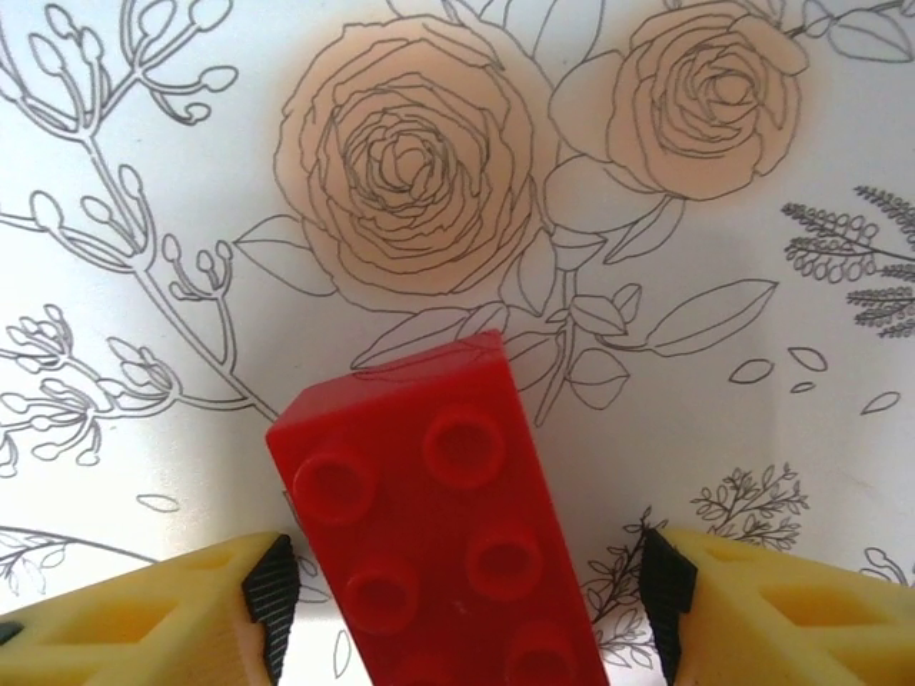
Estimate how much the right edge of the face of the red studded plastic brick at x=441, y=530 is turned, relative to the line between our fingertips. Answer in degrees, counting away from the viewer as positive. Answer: -1
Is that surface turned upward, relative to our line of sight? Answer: nope
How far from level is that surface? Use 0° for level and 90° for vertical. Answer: 1 deg
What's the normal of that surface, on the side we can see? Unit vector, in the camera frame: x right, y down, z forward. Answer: [-0.02, 0.22, -0.98]
